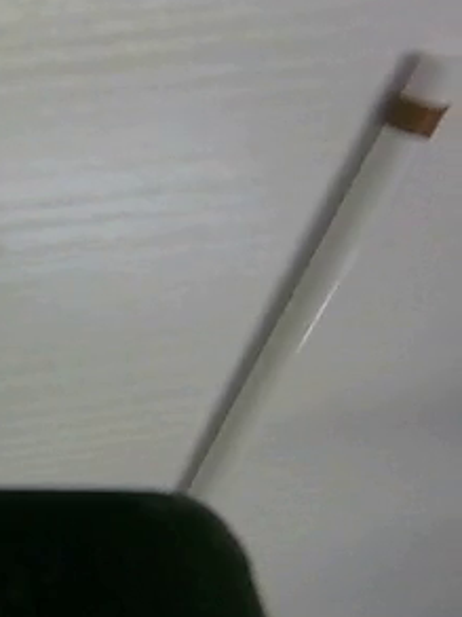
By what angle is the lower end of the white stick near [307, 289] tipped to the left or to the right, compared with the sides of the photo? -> 30° to the left
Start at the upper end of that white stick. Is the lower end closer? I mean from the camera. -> nope
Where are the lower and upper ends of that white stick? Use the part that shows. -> [189, 494] and [439, 59]
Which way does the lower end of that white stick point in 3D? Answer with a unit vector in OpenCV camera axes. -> x=-0.41, y=0.84, z=0.35
